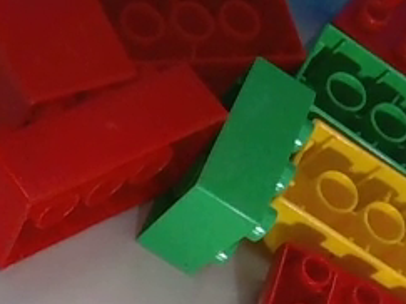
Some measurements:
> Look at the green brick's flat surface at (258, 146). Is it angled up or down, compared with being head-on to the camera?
up
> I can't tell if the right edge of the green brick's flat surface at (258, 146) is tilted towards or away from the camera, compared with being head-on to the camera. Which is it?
away from the camera
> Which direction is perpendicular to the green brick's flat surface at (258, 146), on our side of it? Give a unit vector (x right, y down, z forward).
x=0.51, y=-0.50, z=-0.69
